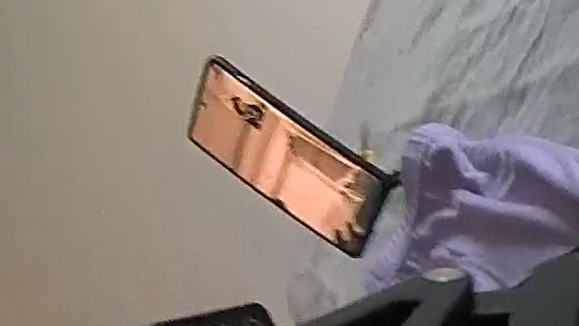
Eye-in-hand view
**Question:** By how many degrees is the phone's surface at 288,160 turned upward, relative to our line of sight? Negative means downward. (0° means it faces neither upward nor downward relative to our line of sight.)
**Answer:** -26

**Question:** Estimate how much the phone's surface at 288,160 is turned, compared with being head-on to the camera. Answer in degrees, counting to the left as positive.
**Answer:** 33

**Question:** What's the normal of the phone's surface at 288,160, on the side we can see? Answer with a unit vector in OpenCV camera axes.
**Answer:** [-0.51, 0.37, -0.77]

